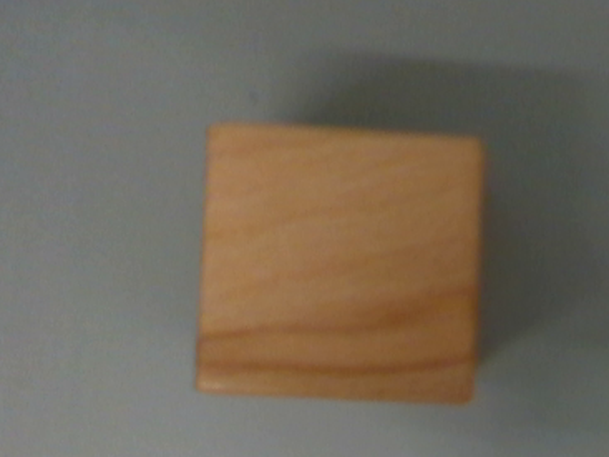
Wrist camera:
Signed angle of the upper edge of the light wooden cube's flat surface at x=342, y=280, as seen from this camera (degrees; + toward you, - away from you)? -1
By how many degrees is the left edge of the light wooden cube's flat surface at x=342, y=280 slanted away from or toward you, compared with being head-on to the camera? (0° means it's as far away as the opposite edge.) away by 6 degrees
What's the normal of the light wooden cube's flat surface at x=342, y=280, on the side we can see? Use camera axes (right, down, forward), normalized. [-0.14, -0.07, -0.99]
